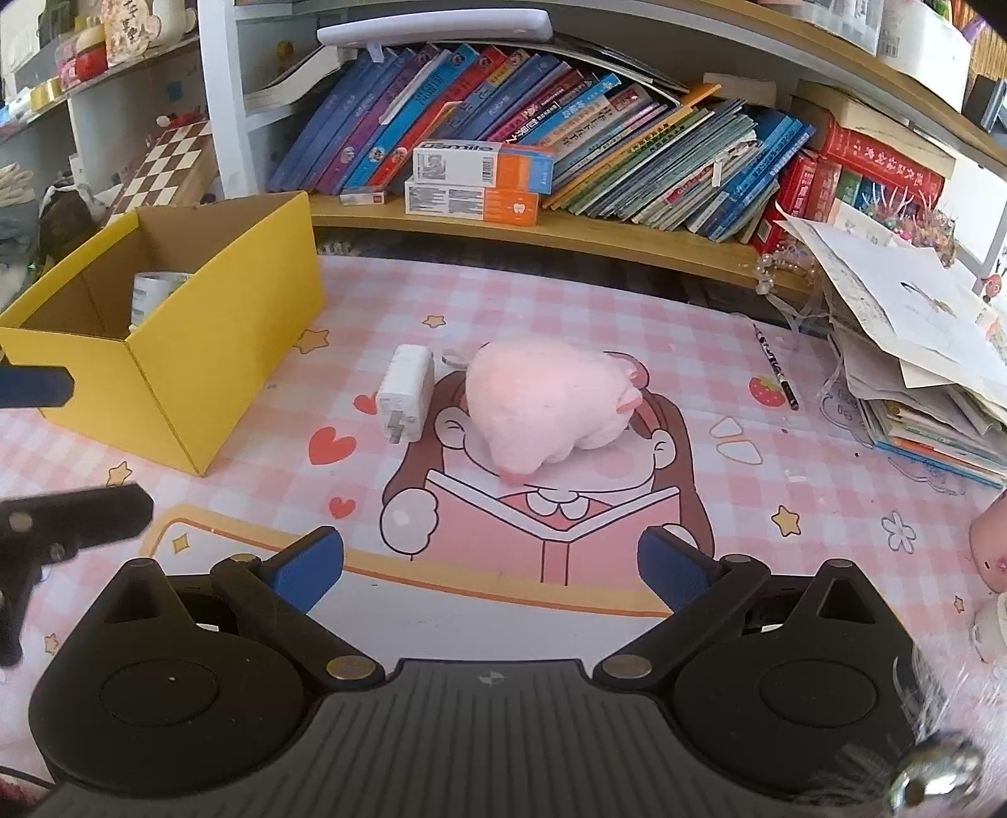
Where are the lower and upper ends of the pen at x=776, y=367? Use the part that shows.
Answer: x=796, y=411 and x=753, y=323
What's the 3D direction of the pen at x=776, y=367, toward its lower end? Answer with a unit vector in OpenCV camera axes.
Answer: (-0.07, 0.71, -0.70)
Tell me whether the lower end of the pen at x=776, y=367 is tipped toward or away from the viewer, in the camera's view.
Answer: toward
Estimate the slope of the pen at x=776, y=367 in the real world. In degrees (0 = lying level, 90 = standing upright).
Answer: 0 degrees
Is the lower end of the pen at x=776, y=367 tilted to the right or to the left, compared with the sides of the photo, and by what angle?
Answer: right by 27 degrees
